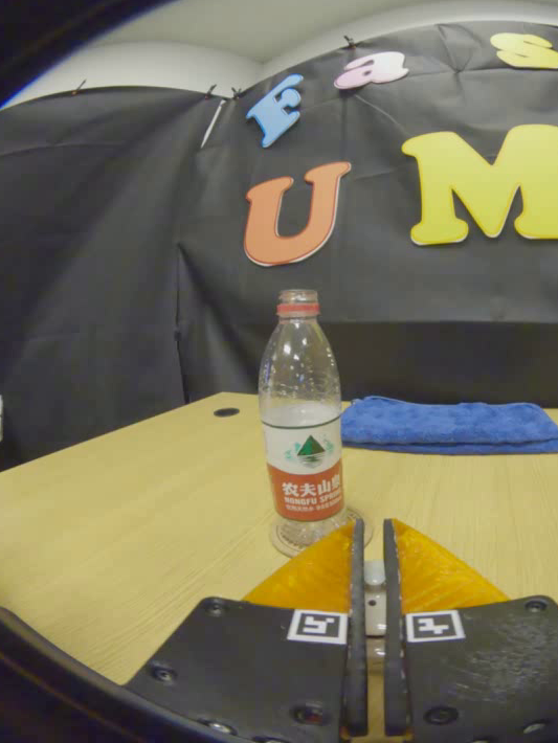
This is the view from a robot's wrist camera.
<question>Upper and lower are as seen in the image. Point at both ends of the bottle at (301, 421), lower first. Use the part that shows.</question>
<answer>(312, 552) and (299, 290)</answer>
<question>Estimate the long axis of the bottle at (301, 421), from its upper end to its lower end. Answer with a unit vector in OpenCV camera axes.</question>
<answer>[0.03, 0.99, 0.10]</answer>
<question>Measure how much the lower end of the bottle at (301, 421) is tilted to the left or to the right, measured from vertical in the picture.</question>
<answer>3° to the right.</answer>
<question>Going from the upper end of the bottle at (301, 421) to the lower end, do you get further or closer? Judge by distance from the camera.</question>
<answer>Further.</answer>
